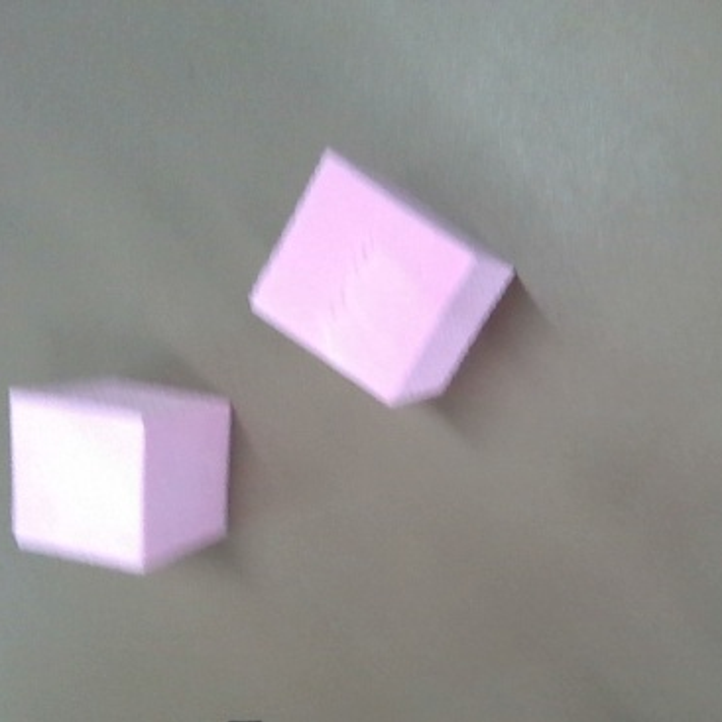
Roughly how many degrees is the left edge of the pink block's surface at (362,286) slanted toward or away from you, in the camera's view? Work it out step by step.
Normal (right, down, forward): [-0.39, 0.05, -0.92]
Result: Away by 23°.
